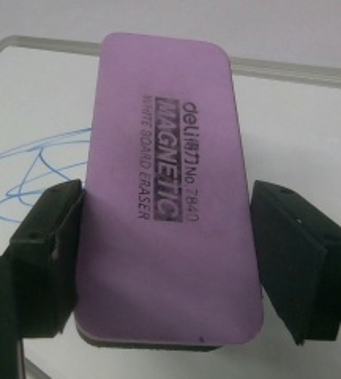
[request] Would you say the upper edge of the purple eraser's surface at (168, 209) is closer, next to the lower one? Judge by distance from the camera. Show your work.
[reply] Normal (right, down, forward): (0.15, -0.41, -0.90)
Result: No.
